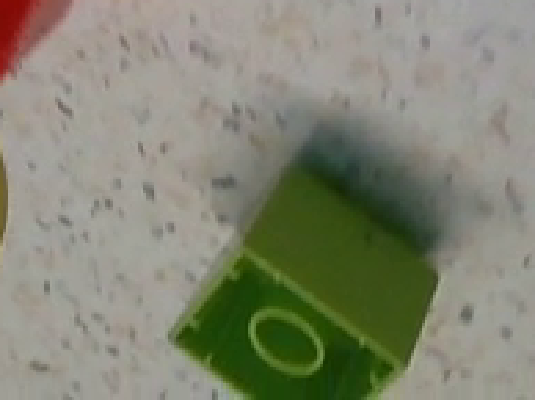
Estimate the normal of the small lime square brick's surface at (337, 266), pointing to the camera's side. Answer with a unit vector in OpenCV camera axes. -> [0.42, -0.51, -0.75]
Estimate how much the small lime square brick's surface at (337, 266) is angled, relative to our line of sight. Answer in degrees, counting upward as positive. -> 32
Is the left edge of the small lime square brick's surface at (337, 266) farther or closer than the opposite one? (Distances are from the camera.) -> Closer.
